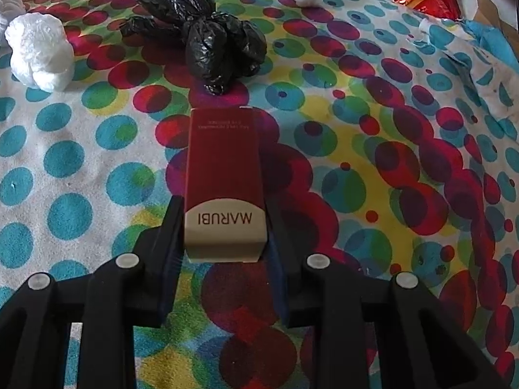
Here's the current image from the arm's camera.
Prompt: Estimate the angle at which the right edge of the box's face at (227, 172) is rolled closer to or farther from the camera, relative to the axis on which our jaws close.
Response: 0°.

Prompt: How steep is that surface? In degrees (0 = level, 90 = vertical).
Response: 1°.

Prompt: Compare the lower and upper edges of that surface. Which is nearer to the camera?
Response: Lower.

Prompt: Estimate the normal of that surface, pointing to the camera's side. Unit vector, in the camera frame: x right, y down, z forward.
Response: x=0.12, y=-0.45, z=-0.88

